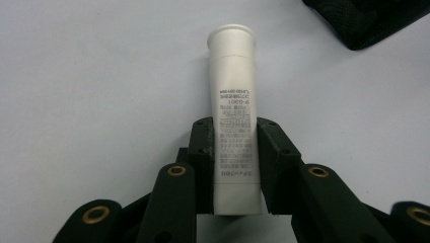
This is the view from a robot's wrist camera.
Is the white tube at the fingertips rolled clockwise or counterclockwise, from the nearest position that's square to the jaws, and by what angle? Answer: Counterclockwise by 1 degree.
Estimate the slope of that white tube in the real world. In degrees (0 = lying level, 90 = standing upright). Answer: 6 degrees.
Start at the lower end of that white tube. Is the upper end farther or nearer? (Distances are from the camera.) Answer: Farther.
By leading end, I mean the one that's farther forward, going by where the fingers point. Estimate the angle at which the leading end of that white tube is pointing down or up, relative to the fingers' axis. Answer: Up by 57 degrees.
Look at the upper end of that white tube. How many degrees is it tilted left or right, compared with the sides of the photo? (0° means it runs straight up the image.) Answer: Left by 3 degrees.
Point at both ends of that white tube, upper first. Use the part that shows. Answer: (230, 24) and (239, 214)
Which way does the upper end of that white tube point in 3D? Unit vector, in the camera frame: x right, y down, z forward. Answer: x=-0.02, y=-0.96, z=0.26
